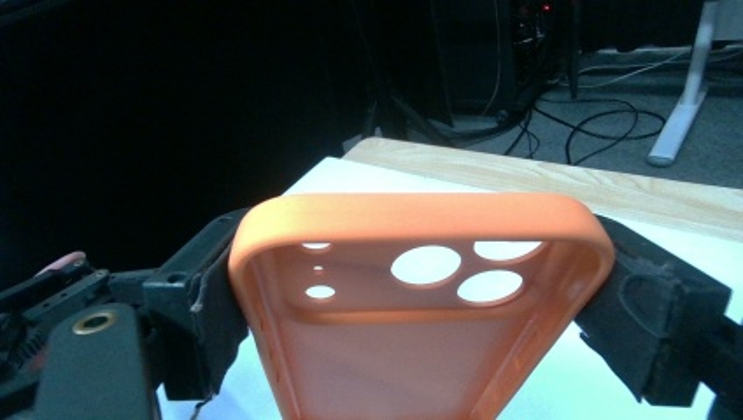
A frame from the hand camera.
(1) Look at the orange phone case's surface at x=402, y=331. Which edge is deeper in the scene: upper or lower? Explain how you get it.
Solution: Normal (right, down, forward): (0.02, 0.63, -0.78)
Result: lower
